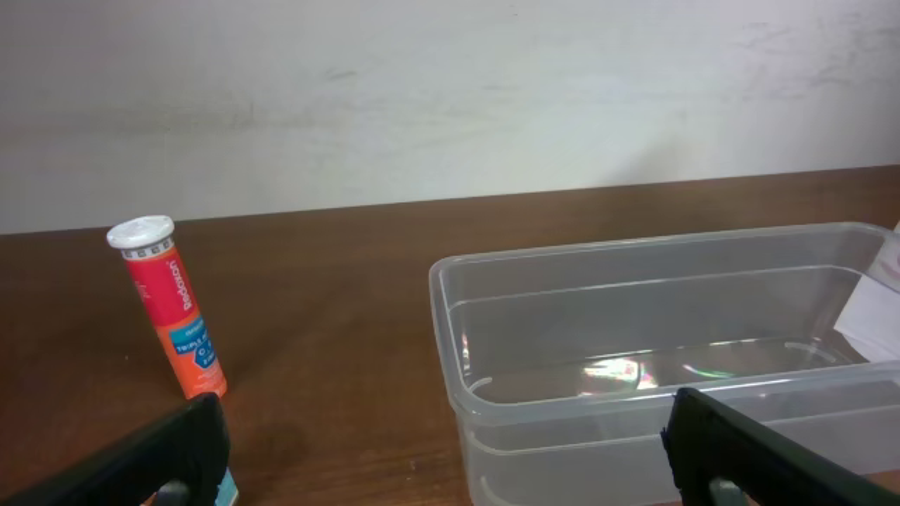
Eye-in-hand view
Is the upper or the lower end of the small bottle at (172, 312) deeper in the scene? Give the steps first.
Ends: lower (208, 402); upper (135, 218)
Axis, upper to lower (right, down, forward): [-0.02, 0.84, 0.54]
Result: lower
